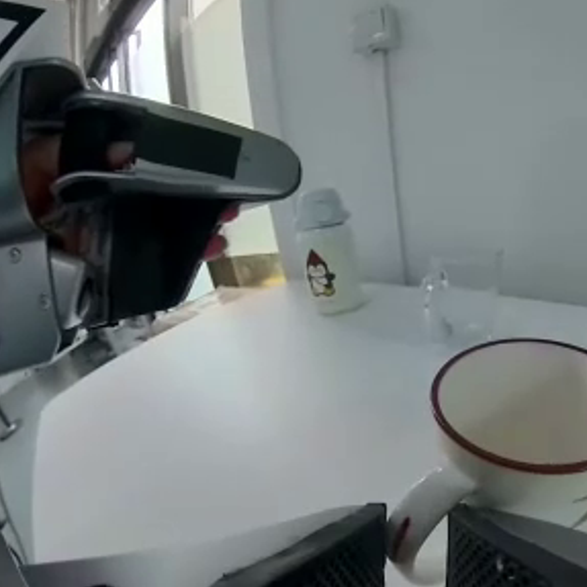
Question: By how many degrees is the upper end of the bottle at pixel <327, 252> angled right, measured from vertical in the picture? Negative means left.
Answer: -13

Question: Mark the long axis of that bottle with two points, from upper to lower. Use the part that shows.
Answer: <313, 190> and <341, 312>

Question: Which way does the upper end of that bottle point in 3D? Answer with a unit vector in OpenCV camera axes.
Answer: x=-0.27, y=-0.95, z=-0.14

